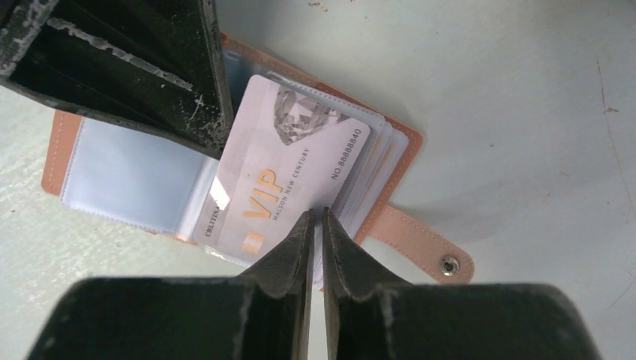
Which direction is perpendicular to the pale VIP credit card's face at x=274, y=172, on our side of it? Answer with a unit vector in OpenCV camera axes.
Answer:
[-0.01, 0.32, -0.95]
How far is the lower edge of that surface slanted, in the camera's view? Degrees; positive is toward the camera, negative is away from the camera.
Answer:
-18
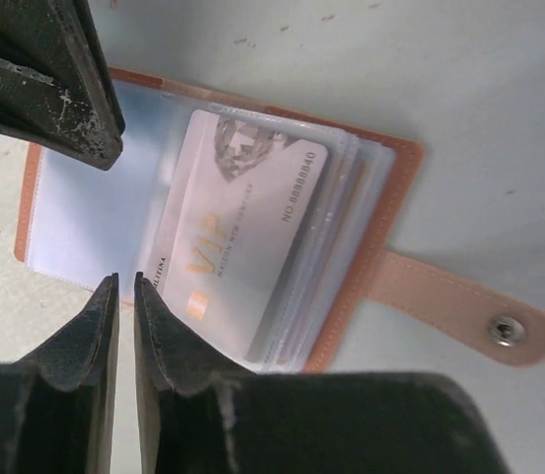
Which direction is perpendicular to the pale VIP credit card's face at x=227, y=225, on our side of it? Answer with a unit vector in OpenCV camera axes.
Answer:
[-0.32, 0.12, -0.94]
